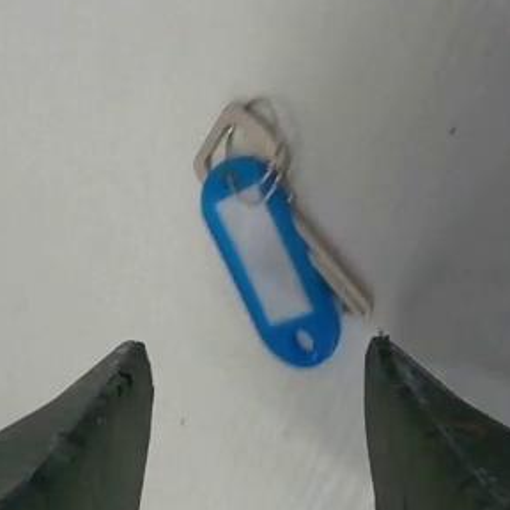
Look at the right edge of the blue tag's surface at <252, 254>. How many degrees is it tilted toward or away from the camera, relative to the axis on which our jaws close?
Toward by 31°
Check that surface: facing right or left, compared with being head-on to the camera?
Left
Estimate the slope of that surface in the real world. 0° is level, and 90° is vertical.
8°
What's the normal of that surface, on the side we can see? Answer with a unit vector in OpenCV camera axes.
[-0.52, 0.27, -0.81]
